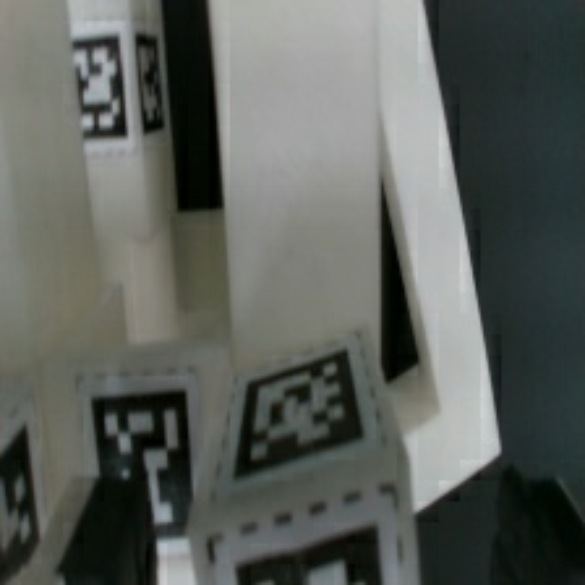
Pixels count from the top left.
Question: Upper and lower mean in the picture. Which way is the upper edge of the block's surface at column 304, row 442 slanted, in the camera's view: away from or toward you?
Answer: away

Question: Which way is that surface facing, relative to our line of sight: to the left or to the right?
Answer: left

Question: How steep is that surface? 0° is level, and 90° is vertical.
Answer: 88°

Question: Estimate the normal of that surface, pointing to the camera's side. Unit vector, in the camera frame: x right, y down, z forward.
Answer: (-0.18, -0.94, -0.30)

